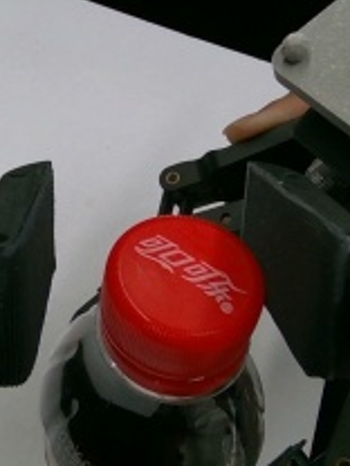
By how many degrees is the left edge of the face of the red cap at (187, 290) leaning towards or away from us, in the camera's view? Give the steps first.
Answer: Normal (right, down, forward): [0.16, -0.65, -0.74]
Result: 13° towards
